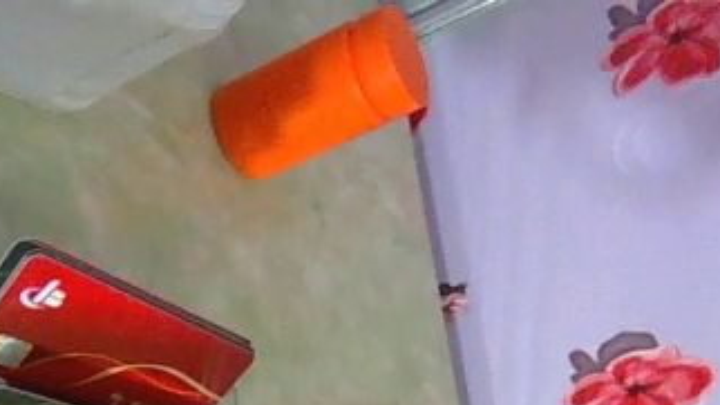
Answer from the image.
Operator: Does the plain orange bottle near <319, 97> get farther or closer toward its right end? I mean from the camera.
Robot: closer
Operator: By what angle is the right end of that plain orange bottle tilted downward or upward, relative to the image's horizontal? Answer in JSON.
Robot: {"direction": "up", "degrees": 26}
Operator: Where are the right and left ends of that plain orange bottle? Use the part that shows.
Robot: <420, 48> and <220, 146>
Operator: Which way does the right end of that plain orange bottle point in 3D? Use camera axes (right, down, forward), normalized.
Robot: x=0.85, y=-0.33, z=-0.40
